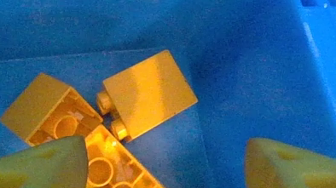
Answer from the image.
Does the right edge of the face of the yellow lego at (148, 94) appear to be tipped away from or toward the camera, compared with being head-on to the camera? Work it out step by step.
Normal (right, down, forward): [0.22, -0.17, -0.96]
Result: Away.
